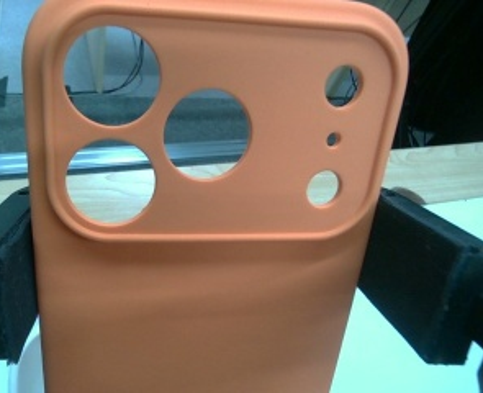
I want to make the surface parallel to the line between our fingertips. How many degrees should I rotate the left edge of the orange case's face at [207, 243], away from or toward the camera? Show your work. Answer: Normal (right, down, forward): [0.30, 0.32, -0.90]
Line between the fingertips: [0.98, 0.00, 0.22]
Result: Turn it 6 degrees away from the camera
